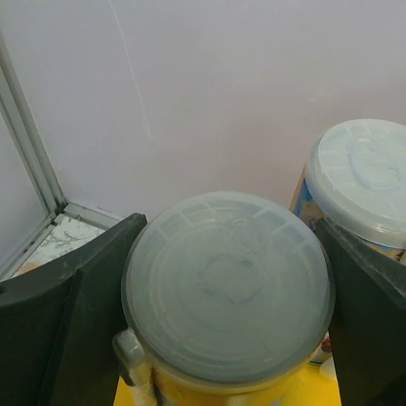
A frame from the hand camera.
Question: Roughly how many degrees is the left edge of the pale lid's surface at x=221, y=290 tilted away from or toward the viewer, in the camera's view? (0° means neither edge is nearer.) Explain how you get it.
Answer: Normal (right, down, forward): [-0.01, -0.63, -0.78]
Result: 2 degrees toward

